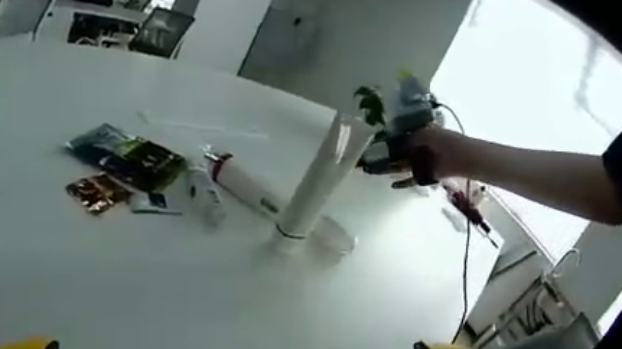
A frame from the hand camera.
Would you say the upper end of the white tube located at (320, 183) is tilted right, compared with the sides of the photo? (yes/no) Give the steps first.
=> Ends: upper (359, 119); lower (279, 245)
Result: Yes.
